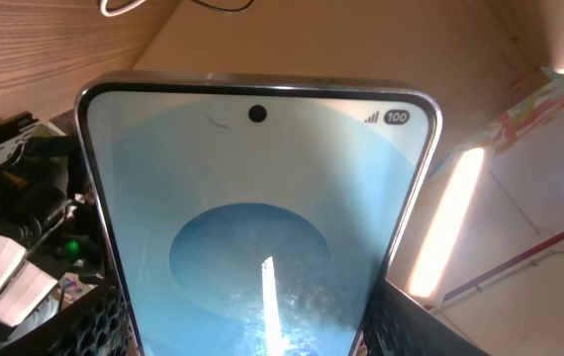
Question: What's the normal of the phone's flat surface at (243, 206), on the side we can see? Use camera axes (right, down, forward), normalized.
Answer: (0.07, 0.49, -0.87)

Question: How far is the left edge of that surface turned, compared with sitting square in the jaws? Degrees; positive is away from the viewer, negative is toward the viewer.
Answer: 1

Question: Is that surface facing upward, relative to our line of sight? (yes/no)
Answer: no

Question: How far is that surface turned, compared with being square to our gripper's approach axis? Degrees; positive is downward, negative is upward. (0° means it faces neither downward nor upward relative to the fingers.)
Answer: 4

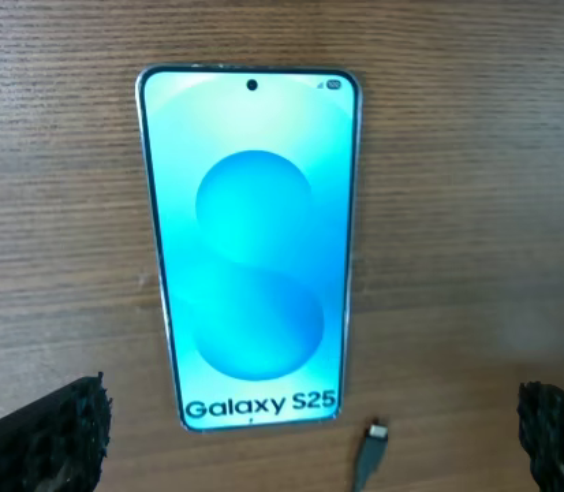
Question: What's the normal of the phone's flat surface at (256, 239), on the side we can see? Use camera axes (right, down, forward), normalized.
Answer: (0.07, 0.38, -0.92)

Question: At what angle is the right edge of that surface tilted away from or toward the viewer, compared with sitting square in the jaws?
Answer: away from the viewer by 9 deg

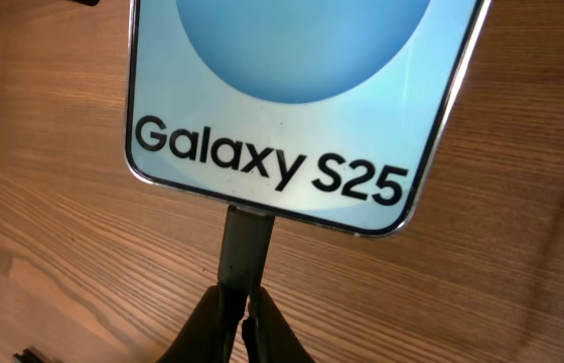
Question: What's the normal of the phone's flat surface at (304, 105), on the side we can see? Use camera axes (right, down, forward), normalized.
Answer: (-0.11, 0.21, -0.97)

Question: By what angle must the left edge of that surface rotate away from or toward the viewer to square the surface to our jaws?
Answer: turn it toward the viewer by 13 deg

